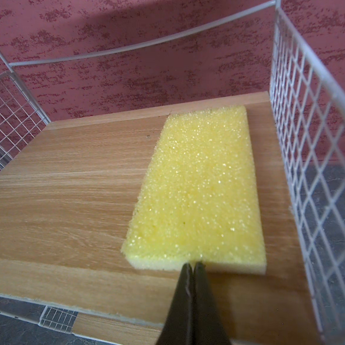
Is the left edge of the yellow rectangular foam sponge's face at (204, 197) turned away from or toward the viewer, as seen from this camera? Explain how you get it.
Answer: Normal (right, down, forward): (-0.29, -0.64, -0.71)
Result: Away
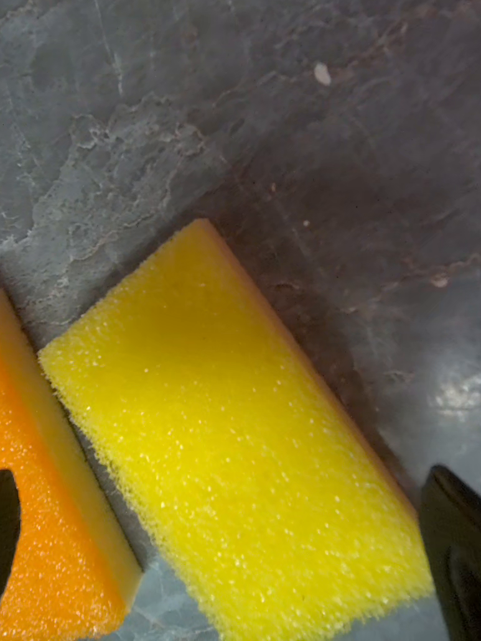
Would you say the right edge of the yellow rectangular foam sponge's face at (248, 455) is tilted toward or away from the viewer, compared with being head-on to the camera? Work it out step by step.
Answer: Normal (right, down, forward): (-0.18, 0.28, -0.94)
Result: Toward
